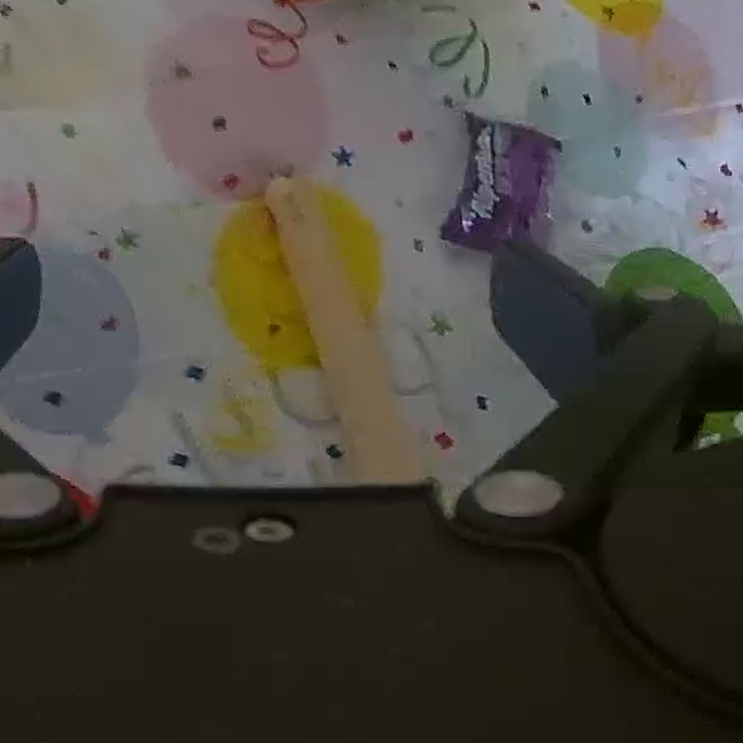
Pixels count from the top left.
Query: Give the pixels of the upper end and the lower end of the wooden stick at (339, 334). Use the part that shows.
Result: (285, 175) and (395, 491)
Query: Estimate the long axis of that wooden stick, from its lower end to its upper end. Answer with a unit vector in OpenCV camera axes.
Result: [-0.33, -0.94, 0.11]
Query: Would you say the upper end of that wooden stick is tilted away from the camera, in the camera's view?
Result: yes
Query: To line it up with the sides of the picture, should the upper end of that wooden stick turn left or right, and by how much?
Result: turn it 19 deg right
